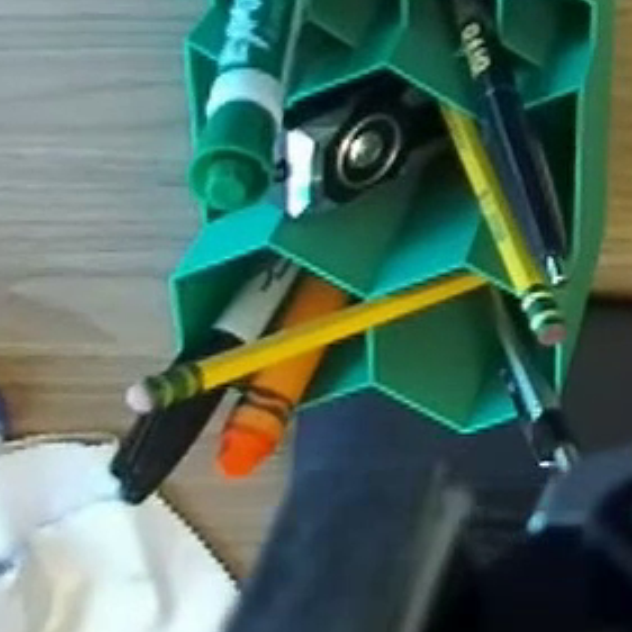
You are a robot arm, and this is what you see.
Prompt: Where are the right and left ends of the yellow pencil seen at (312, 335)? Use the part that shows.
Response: (483, 274) and (127, 402)

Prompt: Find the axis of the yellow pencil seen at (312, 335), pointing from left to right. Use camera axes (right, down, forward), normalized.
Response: [0.68, -0.24, 0.69]

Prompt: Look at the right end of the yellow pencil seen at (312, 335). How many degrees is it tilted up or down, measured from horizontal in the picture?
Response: 20 degrees up

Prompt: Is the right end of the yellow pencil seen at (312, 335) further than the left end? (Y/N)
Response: Y

